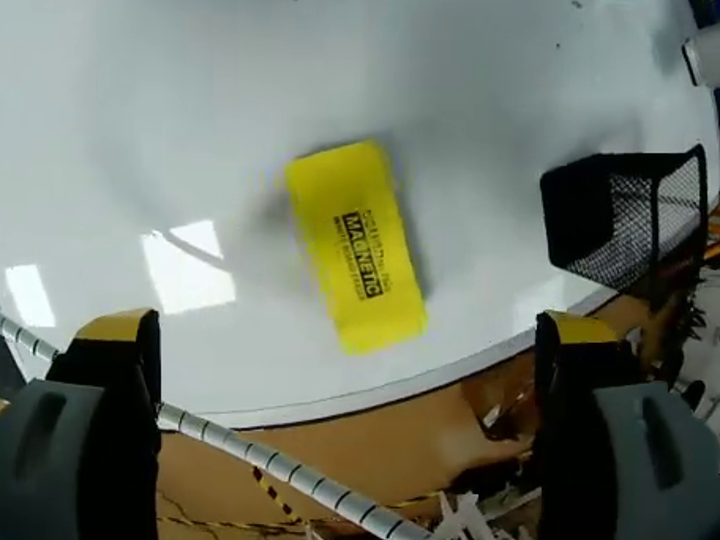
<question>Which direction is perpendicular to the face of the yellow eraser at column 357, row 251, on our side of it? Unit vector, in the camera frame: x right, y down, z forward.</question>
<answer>(0.11, 0.32, -0.94)</answer>
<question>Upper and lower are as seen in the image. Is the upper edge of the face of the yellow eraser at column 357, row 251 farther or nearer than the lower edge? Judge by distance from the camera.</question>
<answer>Nearer.</answer>
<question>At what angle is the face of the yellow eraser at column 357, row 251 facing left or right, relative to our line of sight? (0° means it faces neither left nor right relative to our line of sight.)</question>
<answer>6° right.</answer>
